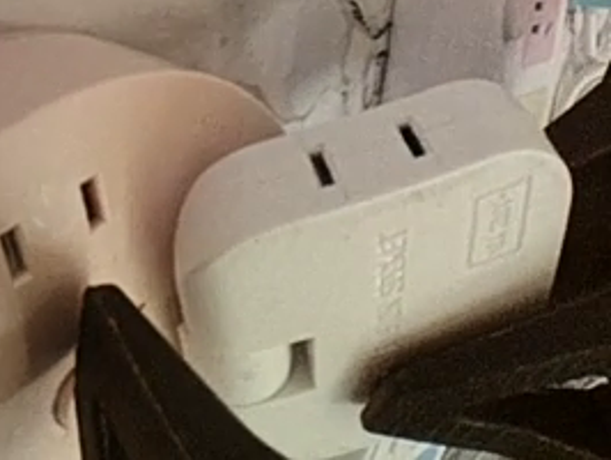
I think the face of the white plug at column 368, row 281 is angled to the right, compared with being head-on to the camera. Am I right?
yes
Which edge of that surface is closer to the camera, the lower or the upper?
upper
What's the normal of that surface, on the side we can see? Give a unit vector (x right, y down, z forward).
[0.26, 0.67, -0.70]
